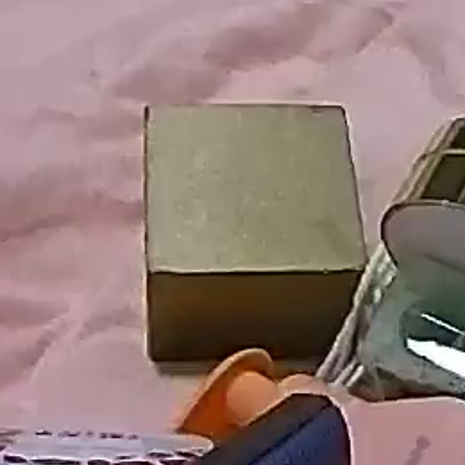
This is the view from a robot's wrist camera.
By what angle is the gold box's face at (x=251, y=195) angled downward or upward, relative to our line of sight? Up by 40°.
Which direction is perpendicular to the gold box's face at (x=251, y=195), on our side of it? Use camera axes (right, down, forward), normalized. (-0.01, -0.62, -0.79)
